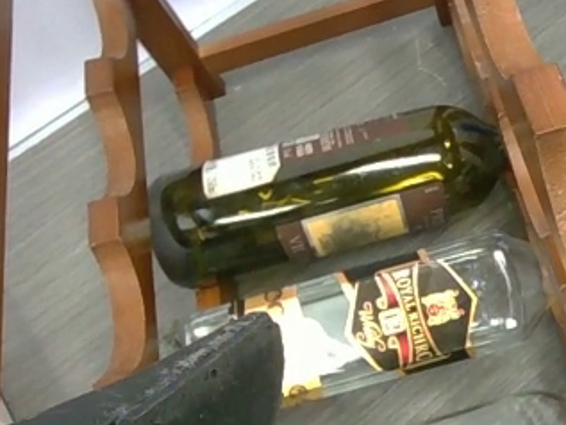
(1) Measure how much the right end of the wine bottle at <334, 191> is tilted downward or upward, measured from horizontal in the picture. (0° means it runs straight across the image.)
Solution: upward by 16°
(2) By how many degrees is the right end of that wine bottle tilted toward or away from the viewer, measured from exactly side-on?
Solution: toward the viewer by 3°
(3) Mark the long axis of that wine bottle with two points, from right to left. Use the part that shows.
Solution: <503, 143> and <150, 243>
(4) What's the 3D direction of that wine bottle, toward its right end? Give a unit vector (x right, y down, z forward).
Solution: x=0.95, y=-0.29, z=-0.11
